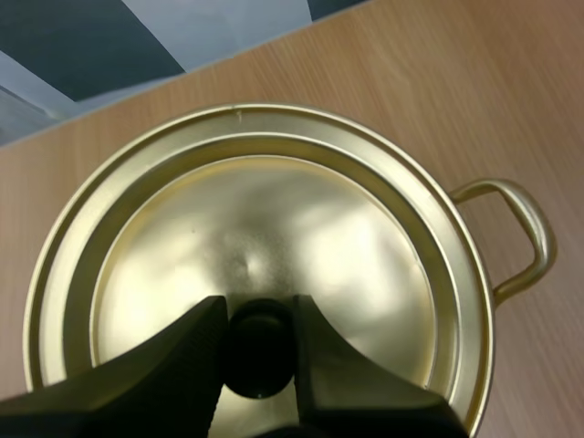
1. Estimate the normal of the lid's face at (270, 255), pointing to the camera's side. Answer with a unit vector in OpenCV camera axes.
x=-0.07, y=-0.09, z=-0.99
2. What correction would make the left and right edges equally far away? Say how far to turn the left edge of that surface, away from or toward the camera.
turn it 7 degrees toward the camera
